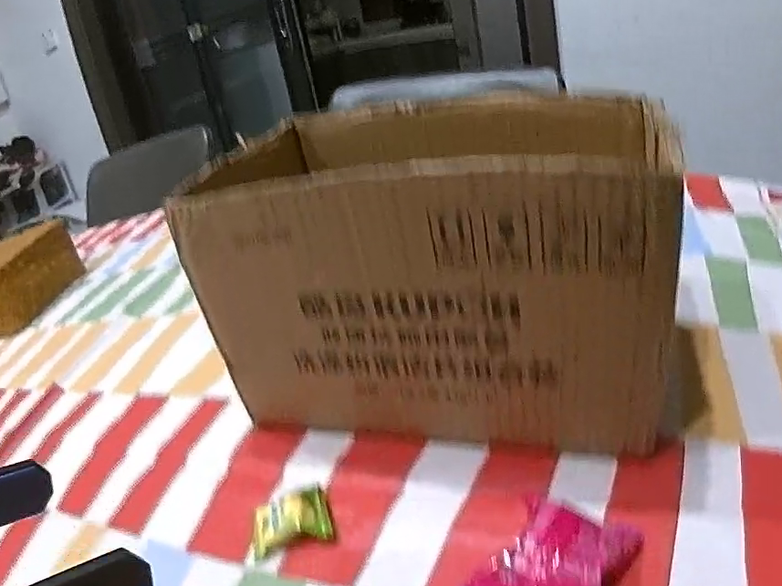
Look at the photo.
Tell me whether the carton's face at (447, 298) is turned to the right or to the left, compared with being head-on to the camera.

to the left

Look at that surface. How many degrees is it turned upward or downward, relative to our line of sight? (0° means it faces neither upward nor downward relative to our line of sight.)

downward by 34°

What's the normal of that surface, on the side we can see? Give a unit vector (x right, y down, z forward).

(-0.33, 0.54, -0.77)

